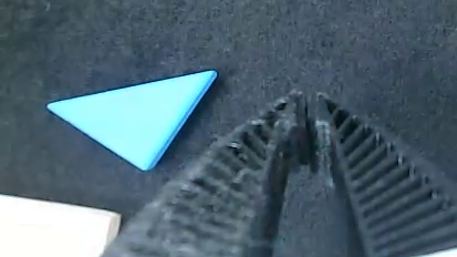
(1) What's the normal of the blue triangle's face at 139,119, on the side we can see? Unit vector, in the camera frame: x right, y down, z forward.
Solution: (-0.15, -0.03, -0.99)
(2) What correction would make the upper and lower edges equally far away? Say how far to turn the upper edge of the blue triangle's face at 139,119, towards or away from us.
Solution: Turn it towards us by 3°.
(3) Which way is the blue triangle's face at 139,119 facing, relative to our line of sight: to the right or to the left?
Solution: Left.
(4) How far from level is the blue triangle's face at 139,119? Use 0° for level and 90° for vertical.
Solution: 1°.
